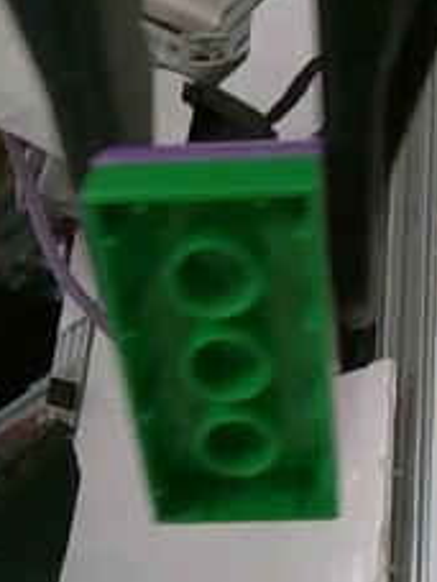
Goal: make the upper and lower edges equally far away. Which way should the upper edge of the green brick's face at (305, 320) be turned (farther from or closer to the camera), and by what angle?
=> Turn it farther from the camera by 33°
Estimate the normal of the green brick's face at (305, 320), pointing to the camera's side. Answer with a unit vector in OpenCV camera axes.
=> [-0.09, 0.52, -0.85]
